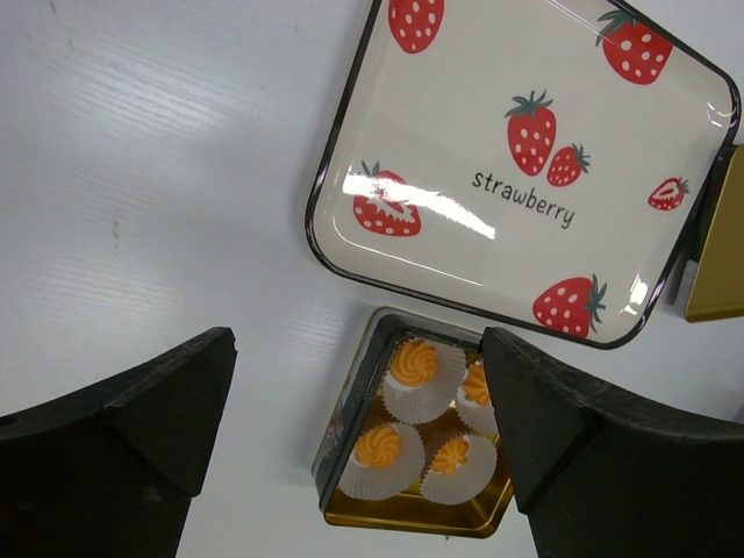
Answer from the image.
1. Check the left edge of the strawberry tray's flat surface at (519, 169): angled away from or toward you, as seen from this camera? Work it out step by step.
Normal (right, down, forward): [0.29, 0.27, -0.92]
Result: Toward me.
